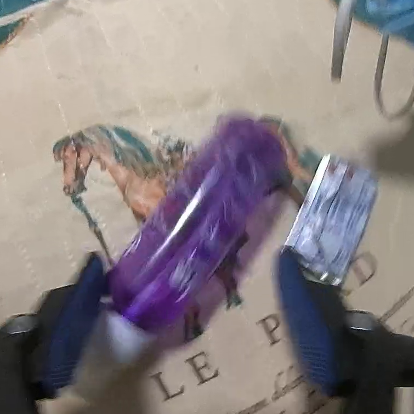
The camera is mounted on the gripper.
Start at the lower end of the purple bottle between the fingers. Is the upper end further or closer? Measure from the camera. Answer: further
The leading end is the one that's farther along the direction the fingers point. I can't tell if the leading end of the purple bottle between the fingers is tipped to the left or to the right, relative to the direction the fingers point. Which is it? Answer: right
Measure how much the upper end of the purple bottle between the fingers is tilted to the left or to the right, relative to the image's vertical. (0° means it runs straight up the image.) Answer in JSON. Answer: {"direction": "right", "degrees": 37}
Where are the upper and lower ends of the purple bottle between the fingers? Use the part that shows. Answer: x=268, y=126 and x=124, y=319
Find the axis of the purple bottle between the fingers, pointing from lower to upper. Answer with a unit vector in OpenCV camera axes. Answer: [0.56, -0.75, 0.34]
